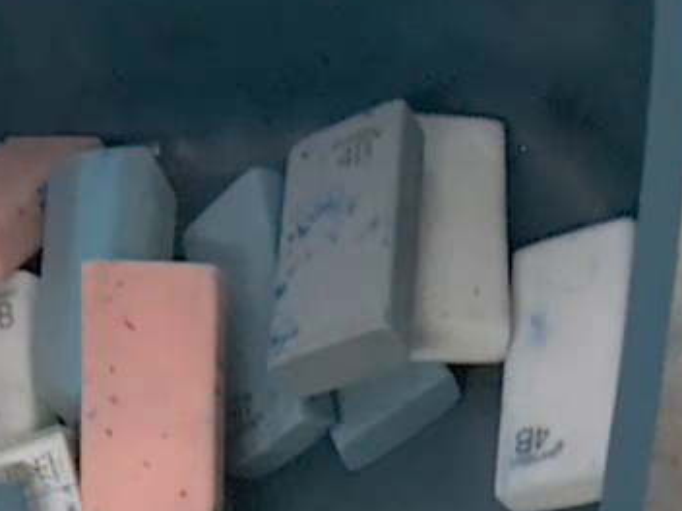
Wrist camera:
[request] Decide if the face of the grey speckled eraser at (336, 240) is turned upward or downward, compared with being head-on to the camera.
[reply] Up
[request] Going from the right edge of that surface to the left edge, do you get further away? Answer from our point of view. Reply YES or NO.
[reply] YES
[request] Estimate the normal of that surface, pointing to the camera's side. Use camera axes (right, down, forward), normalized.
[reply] [-0.49, -0.60, -0.63]
